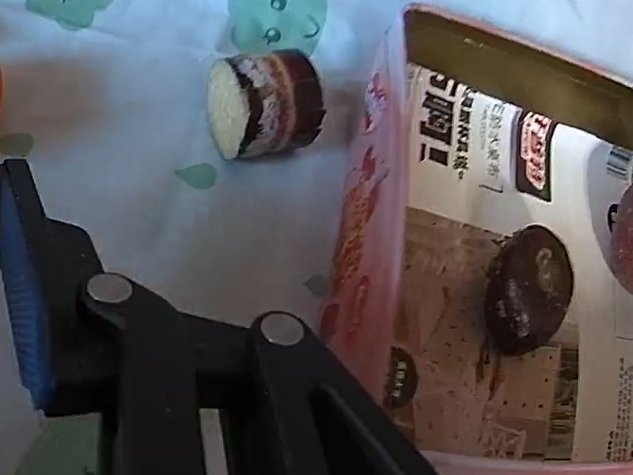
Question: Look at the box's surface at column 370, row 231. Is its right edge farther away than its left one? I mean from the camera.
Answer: no

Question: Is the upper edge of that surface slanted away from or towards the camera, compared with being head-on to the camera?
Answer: away

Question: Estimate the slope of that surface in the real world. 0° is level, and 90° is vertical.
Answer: 89 degrees

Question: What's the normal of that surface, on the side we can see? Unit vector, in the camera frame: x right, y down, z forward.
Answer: [-0.92, -0.32, -0.24]

